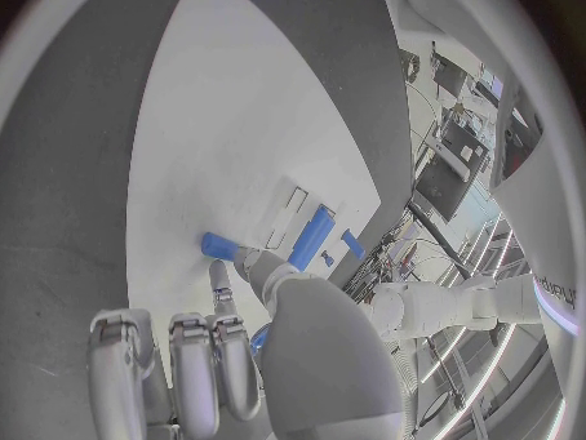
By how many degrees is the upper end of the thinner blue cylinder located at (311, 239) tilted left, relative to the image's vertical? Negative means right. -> -34
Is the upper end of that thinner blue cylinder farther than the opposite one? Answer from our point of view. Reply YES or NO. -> NO
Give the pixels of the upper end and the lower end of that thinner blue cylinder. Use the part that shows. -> (329, 212) and (293, 266)
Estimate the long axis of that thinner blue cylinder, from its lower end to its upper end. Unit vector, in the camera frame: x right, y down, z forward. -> [0.57, -0.78, -0.25]
